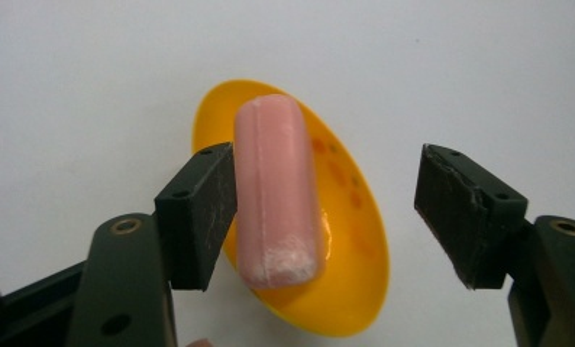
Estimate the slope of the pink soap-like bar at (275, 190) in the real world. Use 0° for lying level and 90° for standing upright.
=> 0°
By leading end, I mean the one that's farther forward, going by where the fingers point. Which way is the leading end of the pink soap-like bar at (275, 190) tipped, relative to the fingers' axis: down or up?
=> up
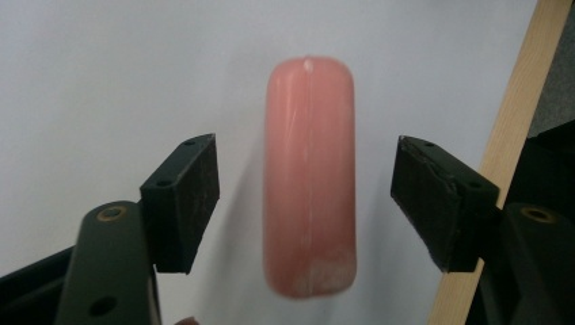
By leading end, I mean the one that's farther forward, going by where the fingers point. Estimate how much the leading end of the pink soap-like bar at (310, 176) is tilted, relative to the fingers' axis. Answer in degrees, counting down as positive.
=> -67
